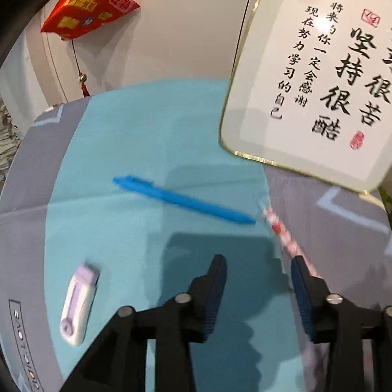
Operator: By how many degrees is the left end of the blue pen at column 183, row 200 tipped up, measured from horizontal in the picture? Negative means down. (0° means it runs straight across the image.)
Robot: 18
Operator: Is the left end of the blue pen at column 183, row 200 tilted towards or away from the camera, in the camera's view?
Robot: Away.
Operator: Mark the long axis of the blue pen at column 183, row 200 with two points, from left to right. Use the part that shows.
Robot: column 113, row 177 and column 255, row 222
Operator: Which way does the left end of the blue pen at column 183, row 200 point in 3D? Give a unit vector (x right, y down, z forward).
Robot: x=-0.94, y=-0.29, z=0.18
